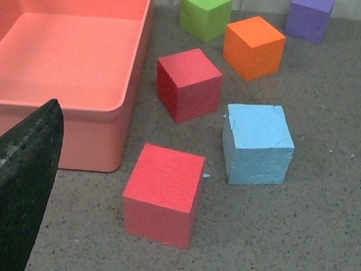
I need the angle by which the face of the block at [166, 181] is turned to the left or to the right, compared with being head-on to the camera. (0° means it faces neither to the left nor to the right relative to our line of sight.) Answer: 1 degree right
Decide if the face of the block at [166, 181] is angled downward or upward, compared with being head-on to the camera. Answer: up
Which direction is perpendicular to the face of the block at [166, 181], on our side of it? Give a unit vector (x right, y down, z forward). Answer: x=0.04, y=-0.66, z=-0.75
